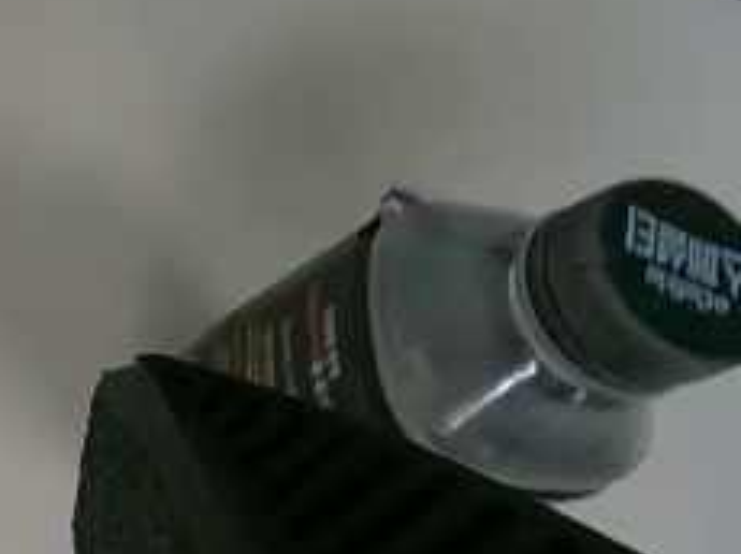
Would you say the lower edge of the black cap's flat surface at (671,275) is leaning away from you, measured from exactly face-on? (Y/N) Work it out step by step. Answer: Normal (right, down, forward): [0.56, -0.33, -0.76]
Result: N
